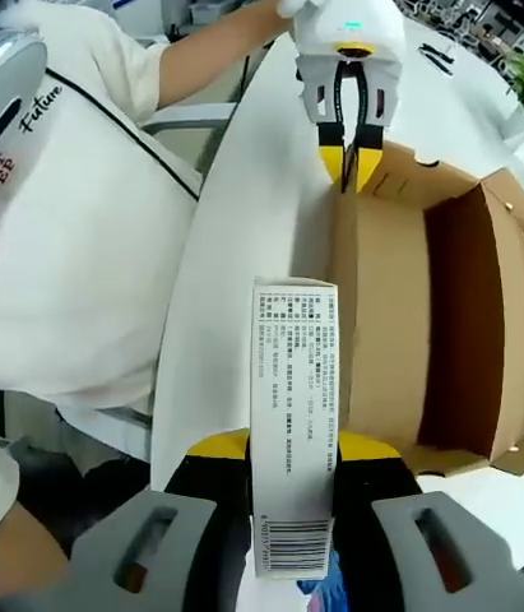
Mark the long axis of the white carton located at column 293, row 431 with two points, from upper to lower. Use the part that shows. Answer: column 297, row 279 and column 286, row 578
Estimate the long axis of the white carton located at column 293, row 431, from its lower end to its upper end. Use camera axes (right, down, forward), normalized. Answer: [0.04, -0.98, 0.20]
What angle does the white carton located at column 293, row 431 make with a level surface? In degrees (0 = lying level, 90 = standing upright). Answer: 0 degrees
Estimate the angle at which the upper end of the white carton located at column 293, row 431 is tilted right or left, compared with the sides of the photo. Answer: 2 degrees right
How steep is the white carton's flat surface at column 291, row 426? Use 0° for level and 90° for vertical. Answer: 3 degrees
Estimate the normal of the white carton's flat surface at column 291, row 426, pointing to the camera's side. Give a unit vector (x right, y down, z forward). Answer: [-0.01, -0.21, -0.98]
